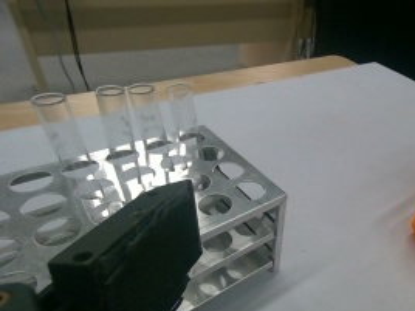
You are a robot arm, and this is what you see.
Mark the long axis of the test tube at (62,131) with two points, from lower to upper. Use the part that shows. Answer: (77,167) and (46,93)
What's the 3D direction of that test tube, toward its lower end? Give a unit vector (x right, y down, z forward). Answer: [0.04, 0.77, 0.63]
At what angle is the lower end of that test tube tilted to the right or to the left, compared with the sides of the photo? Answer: Right by 23°
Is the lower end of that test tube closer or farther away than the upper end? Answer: Farther away
